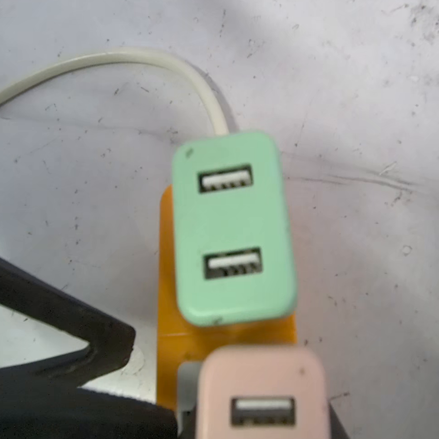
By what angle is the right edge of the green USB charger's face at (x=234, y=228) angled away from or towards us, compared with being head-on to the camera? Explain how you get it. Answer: Normal (right, down, forward): (-0.23, -0.27, -0.94)
Result: towards us by 11°
